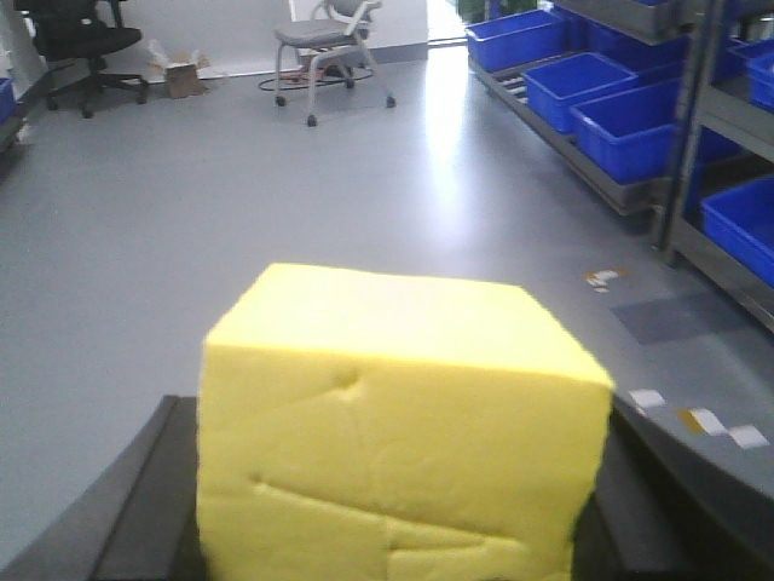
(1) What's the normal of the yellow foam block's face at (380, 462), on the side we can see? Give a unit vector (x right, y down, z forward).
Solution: [-0.01, 0.30, -0.95]
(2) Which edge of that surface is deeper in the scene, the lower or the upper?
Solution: the lower edge
